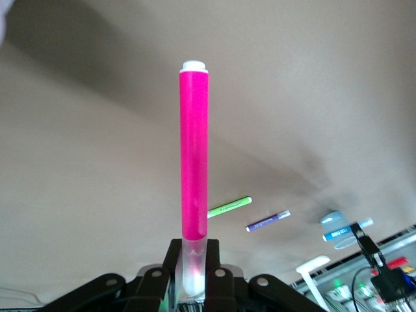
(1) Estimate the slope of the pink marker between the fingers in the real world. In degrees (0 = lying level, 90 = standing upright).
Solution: 30°.
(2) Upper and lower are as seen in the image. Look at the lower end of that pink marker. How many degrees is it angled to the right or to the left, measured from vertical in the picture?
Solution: 0°.
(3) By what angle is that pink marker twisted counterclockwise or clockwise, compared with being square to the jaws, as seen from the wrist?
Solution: Clockwise by 2°.
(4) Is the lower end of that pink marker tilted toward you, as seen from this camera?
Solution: No.
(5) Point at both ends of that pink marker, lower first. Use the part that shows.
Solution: (194, 296) and (194, 60)
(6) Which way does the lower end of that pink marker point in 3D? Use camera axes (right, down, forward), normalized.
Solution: x=-0.02, y=0.96, z=0.29
